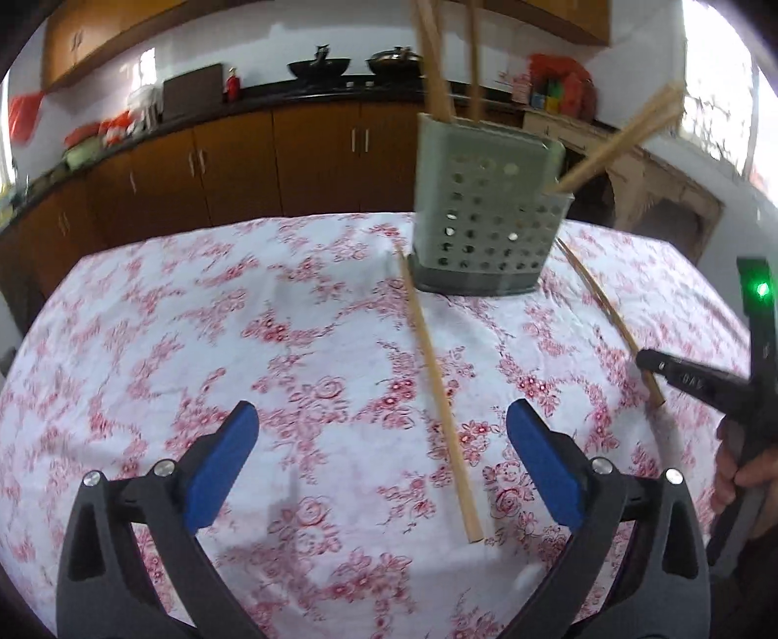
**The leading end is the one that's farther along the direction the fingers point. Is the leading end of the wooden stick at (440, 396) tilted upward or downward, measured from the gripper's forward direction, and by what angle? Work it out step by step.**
Ends: upper (397, 250); lower (476, 542)
Axis, lower to upper (right, down, forward): [-0.14, -0.70, 0.70]
Fingers: [-0.03, -0.26, 0.97]
Result: Up by 30 degrees

